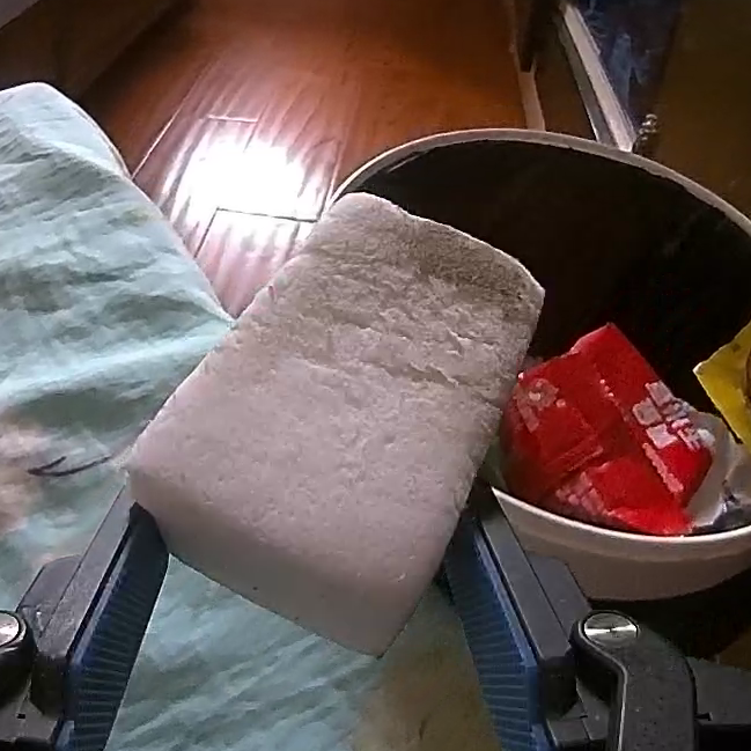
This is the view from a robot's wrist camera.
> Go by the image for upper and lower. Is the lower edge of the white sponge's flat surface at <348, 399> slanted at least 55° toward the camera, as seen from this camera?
Nope
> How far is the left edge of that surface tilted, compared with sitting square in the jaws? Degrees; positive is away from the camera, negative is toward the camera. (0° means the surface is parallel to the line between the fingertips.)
-4
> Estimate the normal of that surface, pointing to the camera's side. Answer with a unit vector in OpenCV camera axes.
(0.16, -0.59, -0.79)
